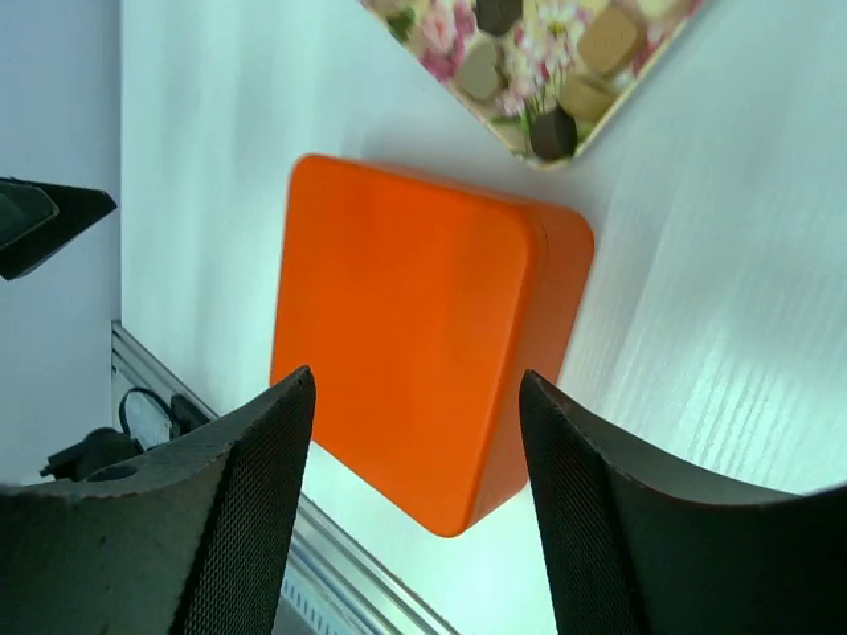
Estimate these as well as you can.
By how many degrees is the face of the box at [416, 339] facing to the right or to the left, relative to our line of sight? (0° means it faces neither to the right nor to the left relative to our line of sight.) Left by 42 deg
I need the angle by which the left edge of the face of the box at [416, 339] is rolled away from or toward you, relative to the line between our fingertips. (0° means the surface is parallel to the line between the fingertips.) Away by 40 deg
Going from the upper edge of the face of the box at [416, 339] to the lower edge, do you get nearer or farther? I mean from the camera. Farther
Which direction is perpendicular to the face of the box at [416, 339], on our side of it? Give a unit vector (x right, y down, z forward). x=-0.65, y=0.12, z=-0.75
